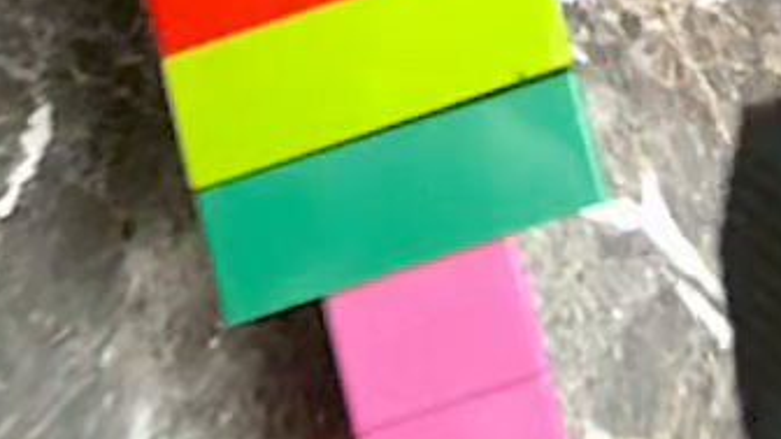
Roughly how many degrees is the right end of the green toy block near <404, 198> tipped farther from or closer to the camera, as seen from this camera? farther from the camera by 2°
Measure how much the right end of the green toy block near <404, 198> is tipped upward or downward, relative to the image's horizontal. upward by 19°
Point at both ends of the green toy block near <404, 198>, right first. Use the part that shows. <595, 132> and <211, 266>
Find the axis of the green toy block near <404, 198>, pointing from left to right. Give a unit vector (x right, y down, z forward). (0.96, -0.29, 0.03)
